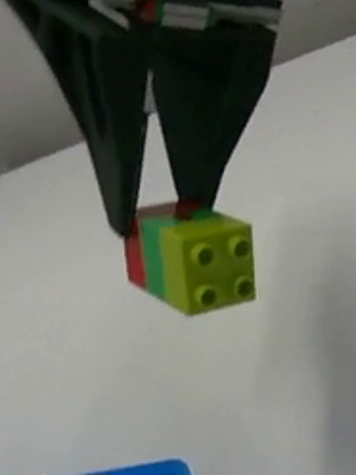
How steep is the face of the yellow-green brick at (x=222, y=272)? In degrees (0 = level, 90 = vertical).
85°.
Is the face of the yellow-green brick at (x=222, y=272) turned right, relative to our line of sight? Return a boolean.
True
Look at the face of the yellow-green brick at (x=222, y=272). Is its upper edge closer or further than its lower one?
Closer.
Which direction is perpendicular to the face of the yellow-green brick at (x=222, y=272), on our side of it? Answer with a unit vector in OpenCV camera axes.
(0.44, 0.25, -0.86)
